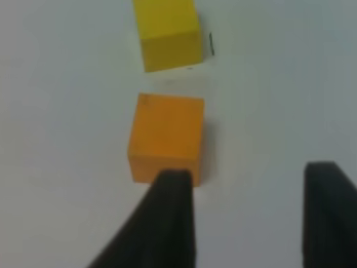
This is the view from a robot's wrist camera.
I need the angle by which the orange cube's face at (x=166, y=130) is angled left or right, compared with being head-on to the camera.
3 degrees left
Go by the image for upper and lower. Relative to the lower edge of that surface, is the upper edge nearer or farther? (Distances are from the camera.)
farther
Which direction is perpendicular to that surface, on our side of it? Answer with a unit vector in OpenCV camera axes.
(-0.03, -0.49, -0.87)
